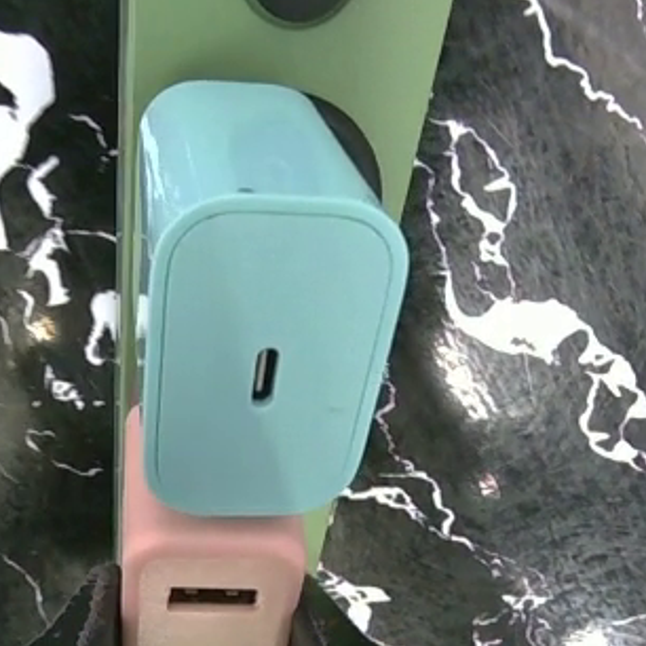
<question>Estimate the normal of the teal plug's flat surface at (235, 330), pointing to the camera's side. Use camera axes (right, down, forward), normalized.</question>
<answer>(0.20, 0.40, -0.89)</answer>
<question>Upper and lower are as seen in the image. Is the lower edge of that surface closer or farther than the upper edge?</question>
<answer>farther</answer>
